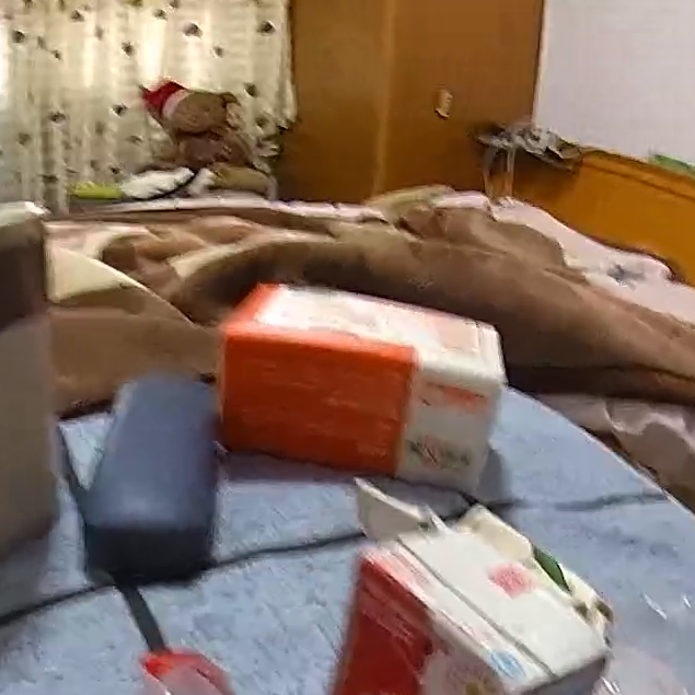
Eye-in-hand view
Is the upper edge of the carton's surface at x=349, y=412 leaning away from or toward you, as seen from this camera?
Toward
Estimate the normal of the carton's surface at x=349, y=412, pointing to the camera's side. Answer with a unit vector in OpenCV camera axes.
[-0.12, 0.32, -0.94]
